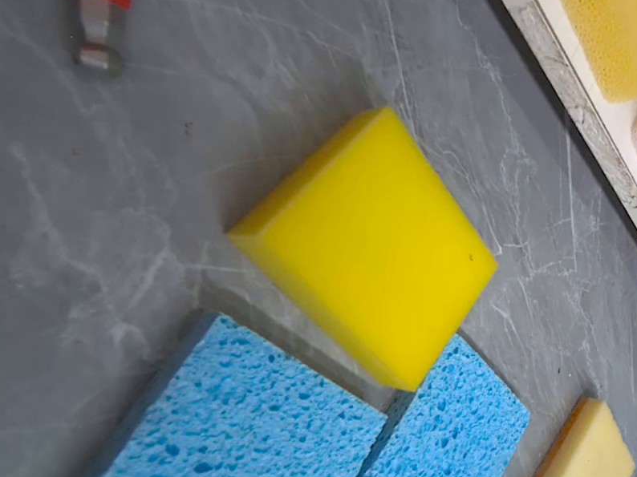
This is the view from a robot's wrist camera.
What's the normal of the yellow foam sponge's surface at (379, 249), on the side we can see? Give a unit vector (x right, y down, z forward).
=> x=0.46, y=-0.01, z=-0.89
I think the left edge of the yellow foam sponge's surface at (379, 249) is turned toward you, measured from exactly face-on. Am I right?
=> yes
